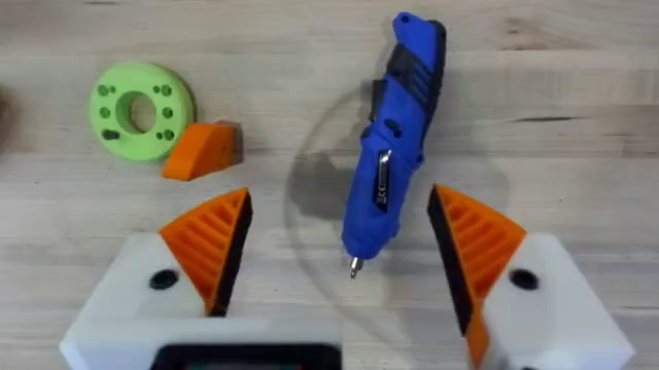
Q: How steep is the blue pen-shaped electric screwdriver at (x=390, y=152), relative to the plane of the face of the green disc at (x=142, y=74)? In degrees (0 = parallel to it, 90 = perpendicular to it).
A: 3 degrees
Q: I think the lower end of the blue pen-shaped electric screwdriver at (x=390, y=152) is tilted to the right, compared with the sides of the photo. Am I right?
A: no
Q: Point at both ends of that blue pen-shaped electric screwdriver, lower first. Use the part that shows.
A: (x=353, y=278) and (x=429, y=17)
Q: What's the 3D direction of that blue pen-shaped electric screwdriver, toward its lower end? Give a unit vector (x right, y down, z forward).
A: (-0.26, 0.96, 0.13)
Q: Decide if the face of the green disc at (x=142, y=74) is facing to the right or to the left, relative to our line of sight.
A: left
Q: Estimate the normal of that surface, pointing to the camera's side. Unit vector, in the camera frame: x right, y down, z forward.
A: (-0.08, 0.17, -0.98)
